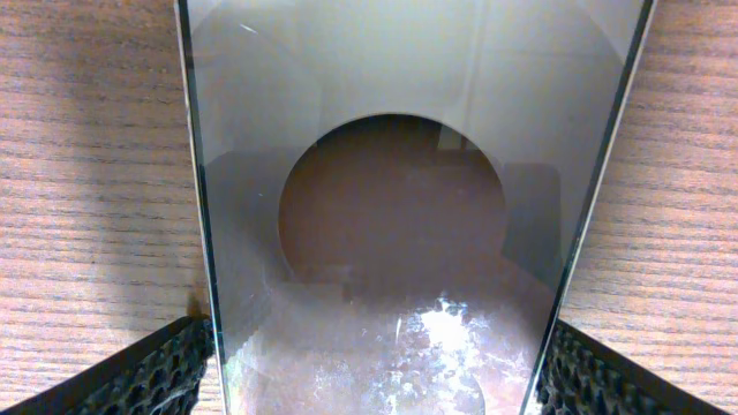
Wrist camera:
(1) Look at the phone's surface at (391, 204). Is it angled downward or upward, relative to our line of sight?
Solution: down
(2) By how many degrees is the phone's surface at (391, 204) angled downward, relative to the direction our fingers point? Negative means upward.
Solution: -5
